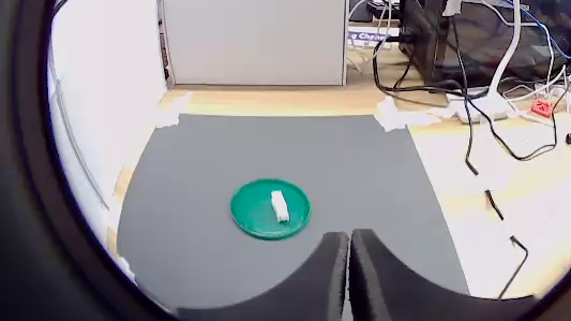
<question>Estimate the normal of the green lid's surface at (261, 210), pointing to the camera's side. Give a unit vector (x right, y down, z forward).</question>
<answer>[-0.09, -0.73, -0.68]</answer>
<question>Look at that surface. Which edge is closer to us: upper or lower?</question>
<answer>Lower.</answer>
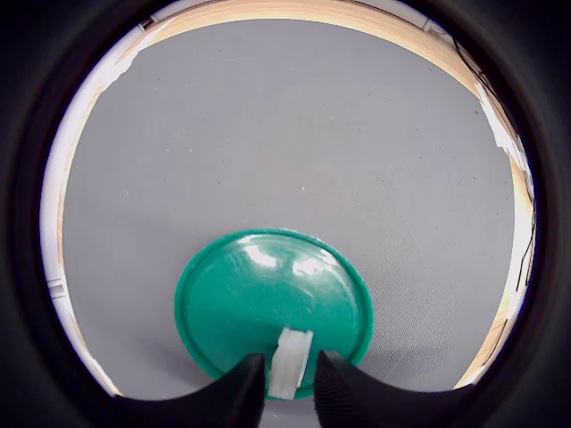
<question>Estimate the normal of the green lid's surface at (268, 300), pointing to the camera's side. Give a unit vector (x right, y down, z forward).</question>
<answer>[-0.06, -0.05, -1.00]</answer>
